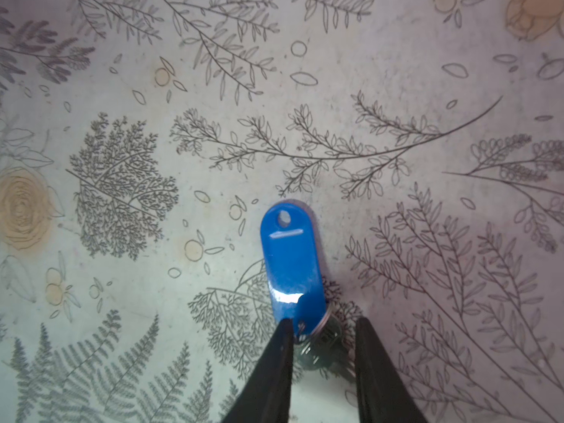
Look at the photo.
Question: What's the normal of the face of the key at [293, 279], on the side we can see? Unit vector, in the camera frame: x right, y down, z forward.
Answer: [-0.33, 0.10, -0.94]

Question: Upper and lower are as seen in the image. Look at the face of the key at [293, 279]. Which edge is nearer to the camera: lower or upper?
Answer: The upper edge

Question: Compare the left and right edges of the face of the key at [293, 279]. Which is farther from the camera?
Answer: The left edge

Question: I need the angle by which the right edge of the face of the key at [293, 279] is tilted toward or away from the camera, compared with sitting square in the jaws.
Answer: 11° toward the camera

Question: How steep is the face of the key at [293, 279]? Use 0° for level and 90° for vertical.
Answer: 1°

